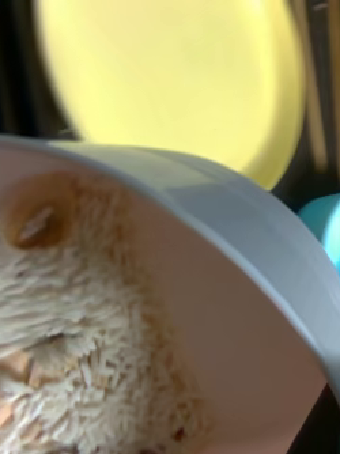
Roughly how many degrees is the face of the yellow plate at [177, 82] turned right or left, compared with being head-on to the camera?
right by 41 deg
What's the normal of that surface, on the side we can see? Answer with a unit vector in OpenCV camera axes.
[0.63, 0.06, -0.78]
